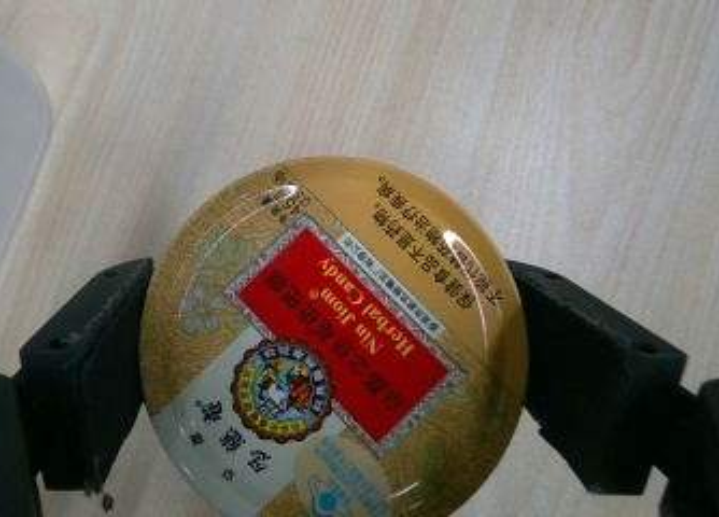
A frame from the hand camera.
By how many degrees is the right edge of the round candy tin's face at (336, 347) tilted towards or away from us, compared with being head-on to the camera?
Away by 4°.
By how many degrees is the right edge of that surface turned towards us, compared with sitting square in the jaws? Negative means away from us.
2
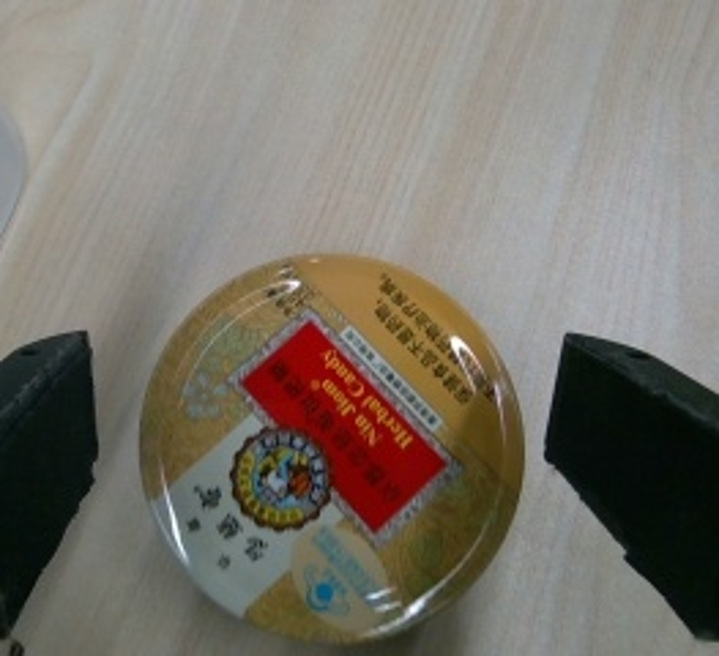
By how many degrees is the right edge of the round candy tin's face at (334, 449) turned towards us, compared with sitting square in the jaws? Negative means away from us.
3
